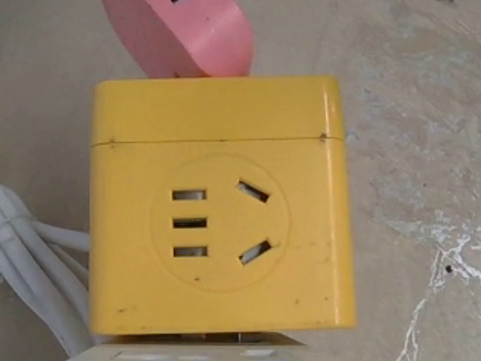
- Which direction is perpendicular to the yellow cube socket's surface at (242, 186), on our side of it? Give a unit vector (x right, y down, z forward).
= [0.05, -0.23, -0.97]
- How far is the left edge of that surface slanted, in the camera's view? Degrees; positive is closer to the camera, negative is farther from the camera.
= 3
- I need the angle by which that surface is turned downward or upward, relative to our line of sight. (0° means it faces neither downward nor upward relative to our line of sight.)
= Up by 13°
